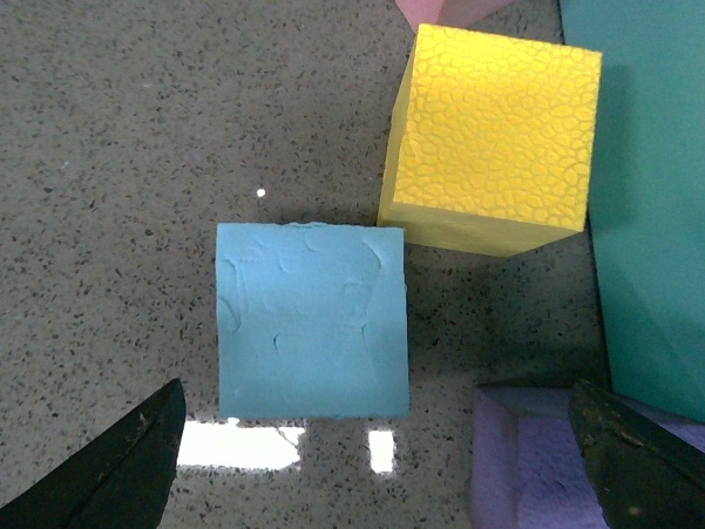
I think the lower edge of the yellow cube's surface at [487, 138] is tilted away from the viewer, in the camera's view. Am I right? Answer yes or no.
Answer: No
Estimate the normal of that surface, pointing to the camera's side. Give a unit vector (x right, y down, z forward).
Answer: x=0.04, y=-0.11, z=-0.99
